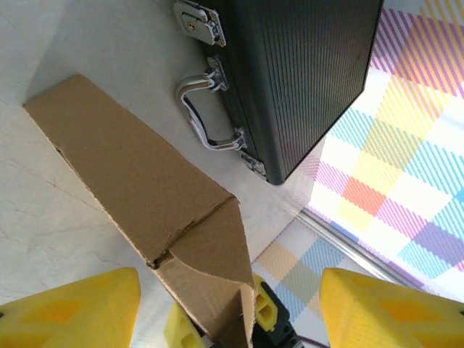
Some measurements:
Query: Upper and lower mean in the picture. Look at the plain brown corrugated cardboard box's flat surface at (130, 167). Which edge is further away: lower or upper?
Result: The upper edge.
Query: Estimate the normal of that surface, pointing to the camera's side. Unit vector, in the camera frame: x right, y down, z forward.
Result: [-0.08, -0.60, -0.80]
